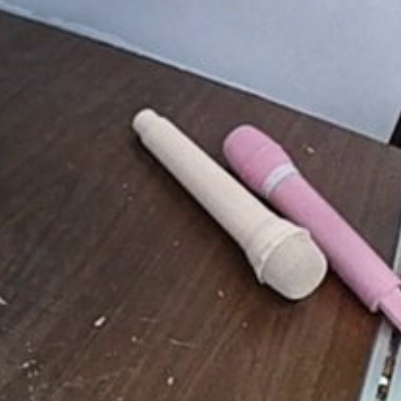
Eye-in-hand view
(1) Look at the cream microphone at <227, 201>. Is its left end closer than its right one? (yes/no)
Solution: No
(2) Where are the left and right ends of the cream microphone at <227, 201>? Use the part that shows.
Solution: <137, 114> and <315, 290>
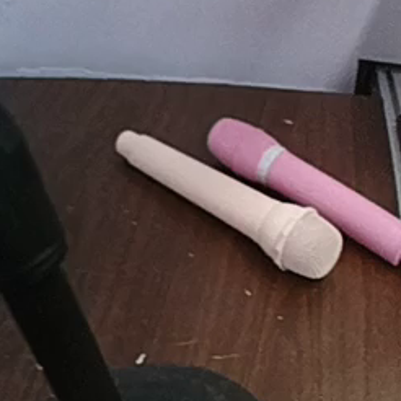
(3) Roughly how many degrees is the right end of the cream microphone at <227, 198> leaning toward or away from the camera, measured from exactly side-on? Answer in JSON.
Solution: {"direction": "toward", "degrees": 37}
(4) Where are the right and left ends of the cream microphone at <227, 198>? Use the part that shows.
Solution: <337, 259> and <117, 140>
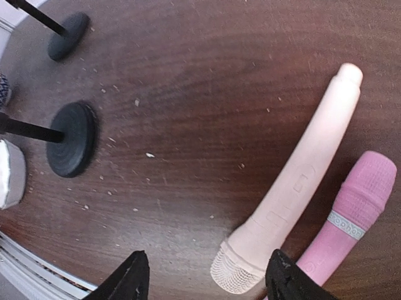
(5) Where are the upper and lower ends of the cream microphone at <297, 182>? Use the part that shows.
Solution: <354, 65> and <220, 286>
